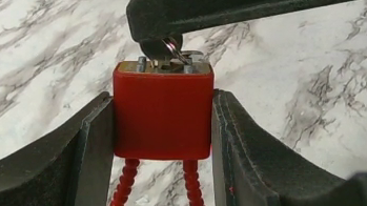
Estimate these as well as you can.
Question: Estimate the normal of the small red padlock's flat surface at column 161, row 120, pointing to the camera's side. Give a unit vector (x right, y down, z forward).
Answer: x=0.03, y=0.24, z=-0.97

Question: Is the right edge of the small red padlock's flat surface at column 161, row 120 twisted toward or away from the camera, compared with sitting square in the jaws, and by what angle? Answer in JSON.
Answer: {"direction": "away", "degrees": 1}

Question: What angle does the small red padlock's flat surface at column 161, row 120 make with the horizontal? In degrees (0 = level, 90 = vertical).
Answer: 57°

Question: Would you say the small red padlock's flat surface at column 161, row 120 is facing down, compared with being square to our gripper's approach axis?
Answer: no

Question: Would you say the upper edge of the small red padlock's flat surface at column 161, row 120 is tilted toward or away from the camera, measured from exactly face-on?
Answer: toward

